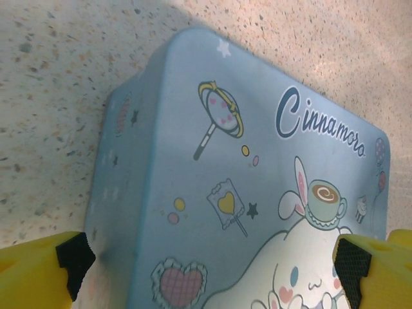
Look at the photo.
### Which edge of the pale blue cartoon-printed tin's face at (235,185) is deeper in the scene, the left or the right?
Right.

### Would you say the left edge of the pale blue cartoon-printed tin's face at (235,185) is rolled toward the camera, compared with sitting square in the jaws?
Yes.

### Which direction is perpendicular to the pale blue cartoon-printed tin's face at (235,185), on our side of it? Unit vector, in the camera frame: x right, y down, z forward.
(0.59, 0.00, -0.81)

